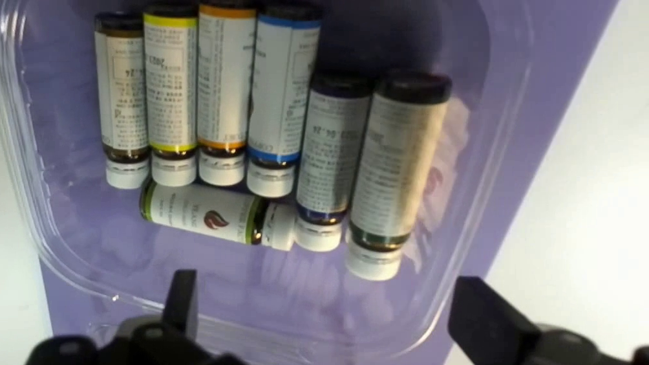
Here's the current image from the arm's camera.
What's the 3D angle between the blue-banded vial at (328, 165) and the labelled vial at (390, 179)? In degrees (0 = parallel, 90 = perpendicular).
2 degrees
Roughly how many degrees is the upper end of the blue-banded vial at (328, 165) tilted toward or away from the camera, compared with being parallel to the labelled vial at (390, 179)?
away by 1 degree
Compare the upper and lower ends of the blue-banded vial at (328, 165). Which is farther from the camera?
lower
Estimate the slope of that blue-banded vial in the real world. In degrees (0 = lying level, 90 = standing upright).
0 degrees
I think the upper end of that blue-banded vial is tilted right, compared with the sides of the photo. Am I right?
yes
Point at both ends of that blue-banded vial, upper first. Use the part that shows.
(341, 73) and (316, 251)
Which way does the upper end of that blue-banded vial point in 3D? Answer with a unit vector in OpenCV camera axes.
(0.11, -0.90, -0.43)
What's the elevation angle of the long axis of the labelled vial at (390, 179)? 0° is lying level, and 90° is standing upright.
1 degree
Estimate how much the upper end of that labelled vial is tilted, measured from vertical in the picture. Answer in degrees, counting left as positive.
-14
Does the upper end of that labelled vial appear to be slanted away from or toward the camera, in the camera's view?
toward
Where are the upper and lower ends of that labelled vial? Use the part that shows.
(417, 71) and (365, 278)
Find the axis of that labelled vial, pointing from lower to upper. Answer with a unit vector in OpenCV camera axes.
(0.13, -0.88, -0.45)
